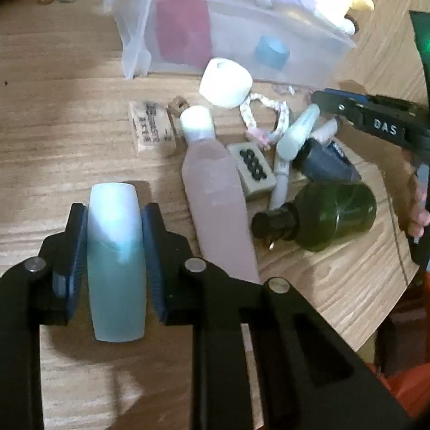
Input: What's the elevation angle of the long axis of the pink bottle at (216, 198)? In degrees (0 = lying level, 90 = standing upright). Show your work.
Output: Ends: upper (188, 107); lower (238, 289)
Axis, lower to upper (right, down, forward): x=-0.26, y=-0.93, z=0.26
Up: x=0.43, y=-0.41, z=-0.81
Result: 3°
